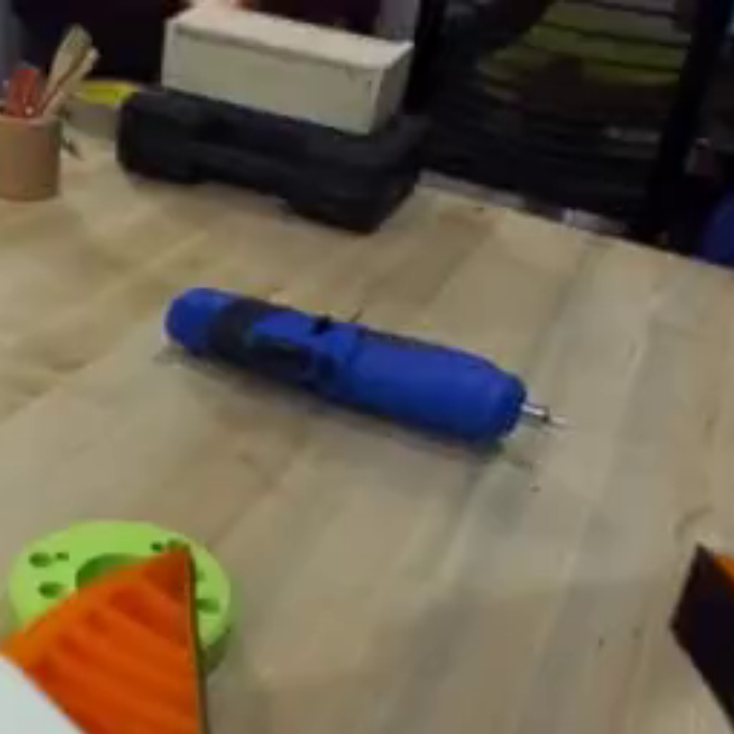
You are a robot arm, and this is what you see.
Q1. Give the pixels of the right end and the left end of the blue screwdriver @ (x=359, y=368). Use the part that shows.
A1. (x=557, y=430) and (x=169, y=307)

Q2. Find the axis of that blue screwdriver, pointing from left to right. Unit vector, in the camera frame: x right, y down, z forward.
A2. x=0.94, y=0.31, z=-0.16

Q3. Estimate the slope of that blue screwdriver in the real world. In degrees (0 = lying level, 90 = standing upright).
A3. 0°

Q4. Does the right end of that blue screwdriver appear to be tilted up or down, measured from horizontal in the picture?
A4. Down

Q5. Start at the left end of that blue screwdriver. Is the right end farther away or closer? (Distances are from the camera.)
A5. Closer

